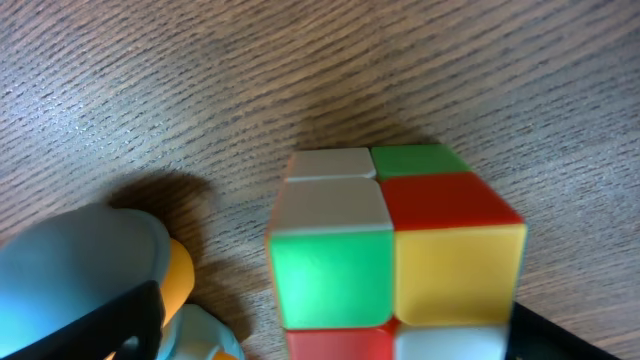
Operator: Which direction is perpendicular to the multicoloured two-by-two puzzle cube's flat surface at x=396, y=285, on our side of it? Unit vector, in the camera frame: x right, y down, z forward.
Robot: x=-0.02, y=0.39, z=-0.92
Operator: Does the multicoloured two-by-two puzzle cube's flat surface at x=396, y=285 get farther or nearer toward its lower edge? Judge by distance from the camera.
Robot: farther
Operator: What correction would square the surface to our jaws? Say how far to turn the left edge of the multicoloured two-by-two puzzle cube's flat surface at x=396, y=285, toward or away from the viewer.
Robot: turn it toward the viewer by 1 degree
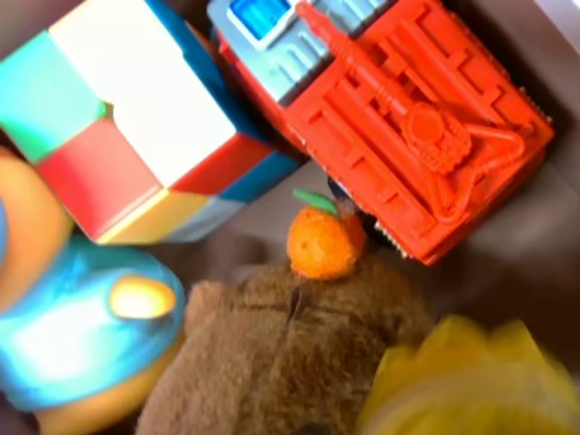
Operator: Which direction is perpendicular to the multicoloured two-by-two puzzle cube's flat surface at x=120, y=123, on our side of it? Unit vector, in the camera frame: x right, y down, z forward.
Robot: x=-0.34, y=-0.04, z=-0.94
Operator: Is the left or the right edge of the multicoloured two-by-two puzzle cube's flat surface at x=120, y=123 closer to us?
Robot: the right edge
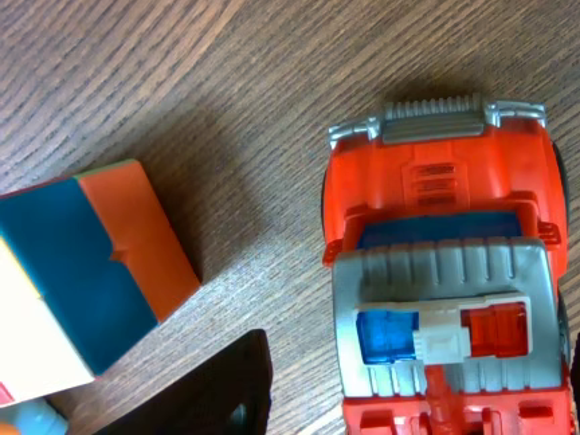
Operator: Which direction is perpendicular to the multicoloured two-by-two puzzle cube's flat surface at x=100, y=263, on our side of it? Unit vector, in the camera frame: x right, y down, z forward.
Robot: x=0.86, y=-0.26, z=-0.44
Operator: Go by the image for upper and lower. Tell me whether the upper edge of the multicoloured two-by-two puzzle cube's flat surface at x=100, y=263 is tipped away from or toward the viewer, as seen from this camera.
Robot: away from the viewer
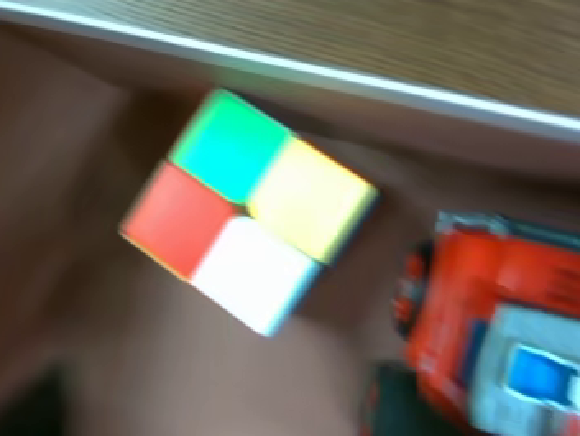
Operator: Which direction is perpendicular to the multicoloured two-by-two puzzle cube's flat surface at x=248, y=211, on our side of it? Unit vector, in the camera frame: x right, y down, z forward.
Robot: x=-0.06, y=0.03, z=-1.00
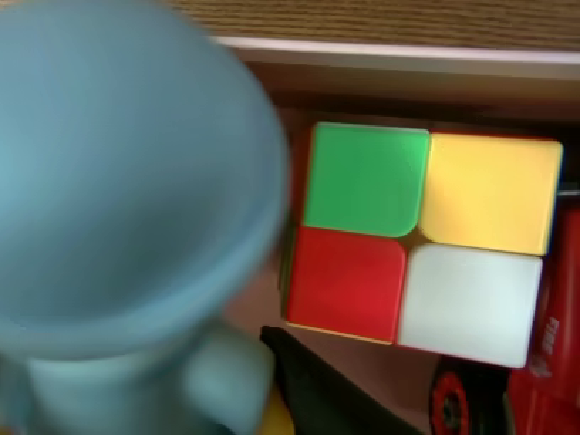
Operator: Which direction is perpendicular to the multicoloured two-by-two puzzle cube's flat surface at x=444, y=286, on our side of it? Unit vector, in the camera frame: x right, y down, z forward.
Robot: x=0.06, y=0.12, z=-0.99
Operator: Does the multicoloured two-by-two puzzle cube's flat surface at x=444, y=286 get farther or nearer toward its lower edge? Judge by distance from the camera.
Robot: farther
